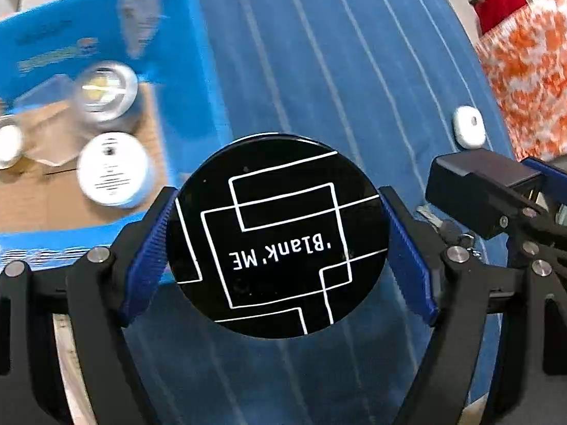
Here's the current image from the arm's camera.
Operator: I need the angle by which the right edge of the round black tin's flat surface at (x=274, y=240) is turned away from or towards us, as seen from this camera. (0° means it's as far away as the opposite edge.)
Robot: 5° away from us
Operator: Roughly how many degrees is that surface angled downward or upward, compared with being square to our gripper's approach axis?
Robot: 19° upward
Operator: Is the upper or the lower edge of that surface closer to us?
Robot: The upper edge
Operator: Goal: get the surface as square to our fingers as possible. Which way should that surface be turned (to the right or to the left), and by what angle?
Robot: Turn it 4° to the left
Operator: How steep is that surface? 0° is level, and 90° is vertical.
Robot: 19°
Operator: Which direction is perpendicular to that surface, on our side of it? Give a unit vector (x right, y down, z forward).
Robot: (0.11, 0.27, -0.96)
